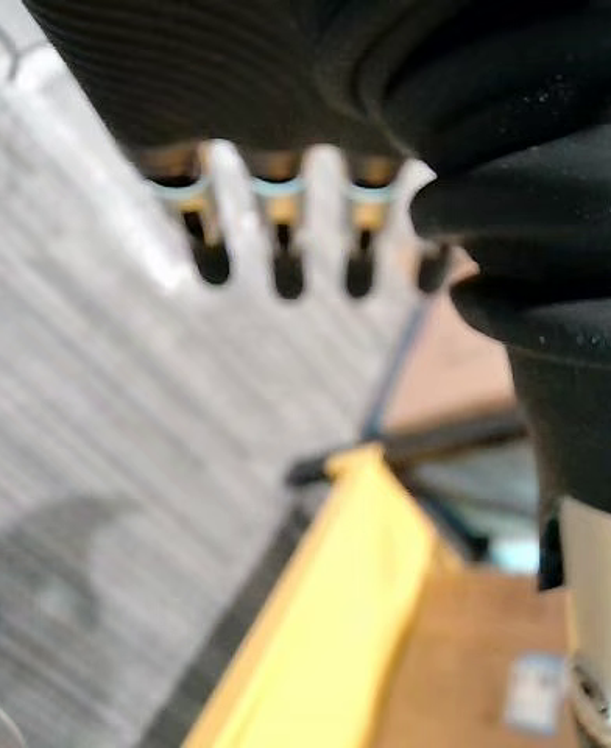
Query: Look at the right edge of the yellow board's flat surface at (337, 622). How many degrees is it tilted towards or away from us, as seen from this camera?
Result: 39° away from us
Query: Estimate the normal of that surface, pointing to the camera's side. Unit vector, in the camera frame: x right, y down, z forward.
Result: (0.58, -0.32, -0.75)
